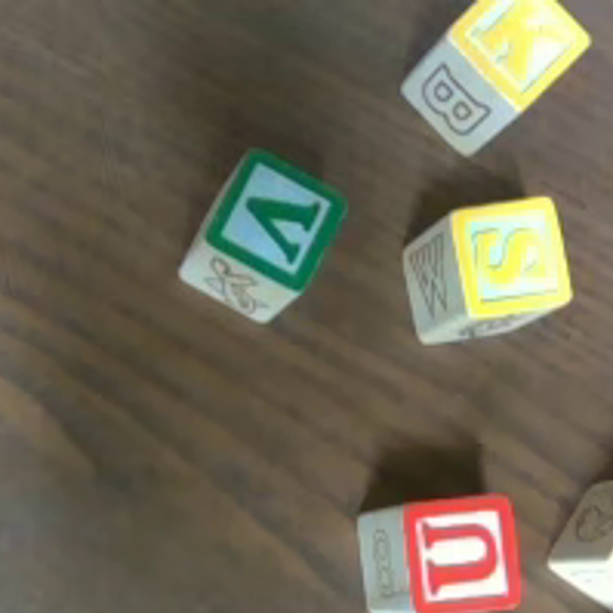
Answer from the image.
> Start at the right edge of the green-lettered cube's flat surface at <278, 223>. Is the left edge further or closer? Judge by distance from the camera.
closer
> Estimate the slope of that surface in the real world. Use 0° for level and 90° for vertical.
1°
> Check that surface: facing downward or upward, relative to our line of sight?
up
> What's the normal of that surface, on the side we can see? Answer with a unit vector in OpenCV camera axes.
x=0.31, y=-0.27, z=-0.91
